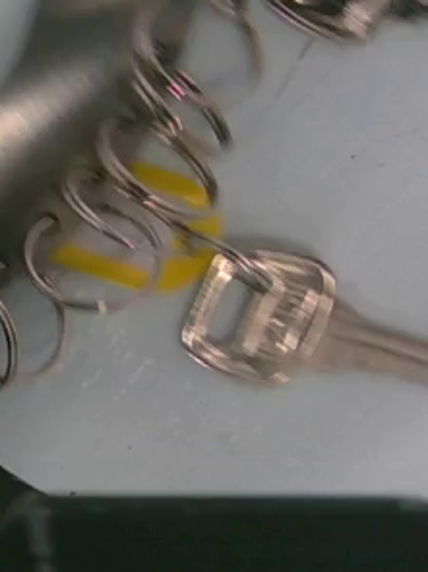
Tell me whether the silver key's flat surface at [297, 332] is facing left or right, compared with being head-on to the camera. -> Right
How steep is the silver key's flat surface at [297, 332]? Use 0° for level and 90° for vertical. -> 3 degrees
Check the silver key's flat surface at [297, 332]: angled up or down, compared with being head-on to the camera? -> Down
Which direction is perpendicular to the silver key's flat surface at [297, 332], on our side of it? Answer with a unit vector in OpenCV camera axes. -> [0.32, 0.08, -0.94]
